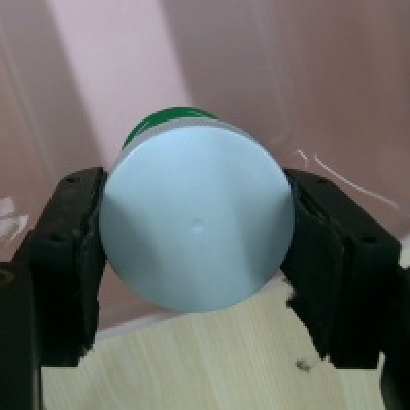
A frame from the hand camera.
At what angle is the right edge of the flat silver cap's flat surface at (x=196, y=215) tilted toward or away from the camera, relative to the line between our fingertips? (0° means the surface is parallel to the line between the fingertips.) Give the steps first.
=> Normal (right, down, forward): [0.12, 0.28, -0.95]
Line between the fingertips: [0.99, 0.00, 0.12]
Result: 0 degrees.
